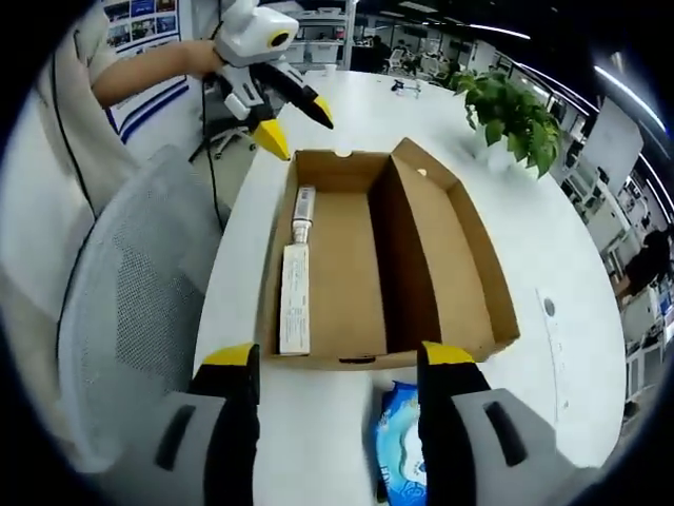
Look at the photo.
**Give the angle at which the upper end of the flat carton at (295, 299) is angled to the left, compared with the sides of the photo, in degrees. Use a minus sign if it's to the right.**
-2

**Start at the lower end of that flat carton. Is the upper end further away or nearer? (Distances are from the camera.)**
further away

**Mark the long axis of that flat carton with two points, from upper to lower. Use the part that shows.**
(297, 243) and (294, 355)

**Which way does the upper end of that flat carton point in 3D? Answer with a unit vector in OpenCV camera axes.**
x=-0.05, y=-0.83, z=0.55

